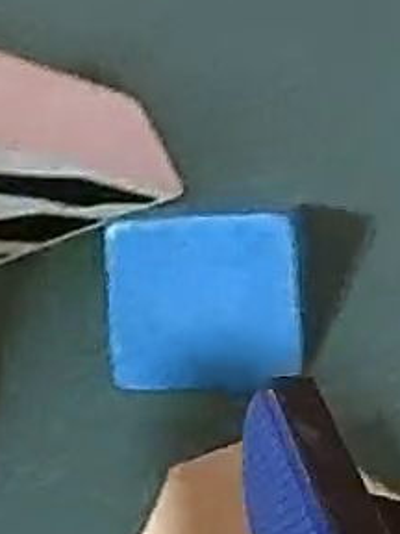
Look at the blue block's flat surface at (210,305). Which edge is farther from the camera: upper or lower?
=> Lower.
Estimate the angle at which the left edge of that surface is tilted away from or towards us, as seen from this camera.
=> Away by 9°.
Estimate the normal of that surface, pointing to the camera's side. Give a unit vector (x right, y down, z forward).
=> x=-0.16, y=0.15, z=-0.98
